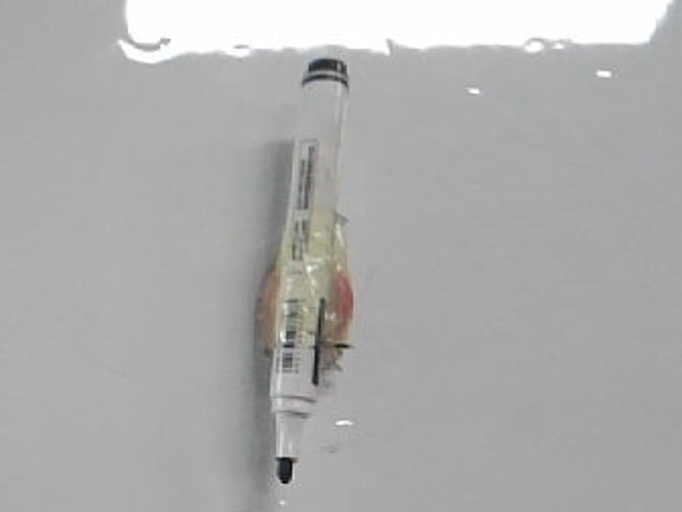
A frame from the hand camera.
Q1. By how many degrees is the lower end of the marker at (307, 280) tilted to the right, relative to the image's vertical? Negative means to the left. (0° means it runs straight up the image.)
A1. -4

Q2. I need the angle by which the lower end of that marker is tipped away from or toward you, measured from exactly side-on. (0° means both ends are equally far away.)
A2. Toward by 20°.

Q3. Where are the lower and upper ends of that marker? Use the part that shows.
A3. (291, 483) and (324, 59)

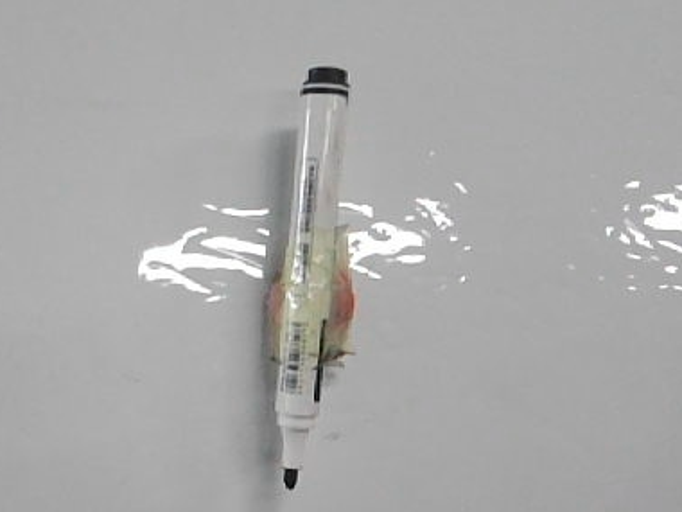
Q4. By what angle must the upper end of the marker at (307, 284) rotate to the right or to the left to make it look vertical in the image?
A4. Turn it left by 5°.

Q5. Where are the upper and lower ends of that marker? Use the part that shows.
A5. (328, 67) and (289, 489)

